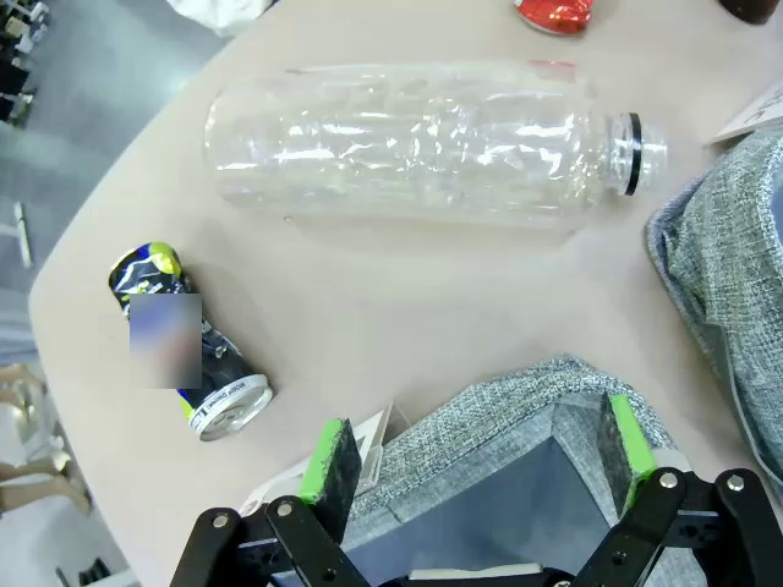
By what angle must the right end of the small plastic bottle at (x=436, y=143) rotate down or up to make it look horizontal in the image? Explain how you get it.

Ends: right (x=664, y=167); left (x=206, y=147)
Result: turn it 3° up

